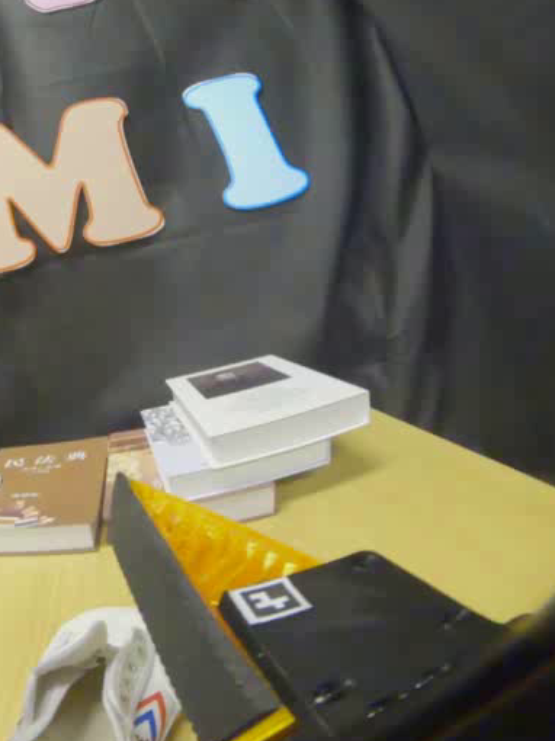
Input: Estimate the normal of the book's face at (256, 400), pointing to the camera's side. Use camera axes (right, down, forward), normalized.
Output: x=-0.16, y=-0.95, z=-0.26
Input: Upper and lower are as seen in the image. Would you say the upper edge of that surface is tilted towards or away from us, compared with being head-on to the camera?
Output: Away
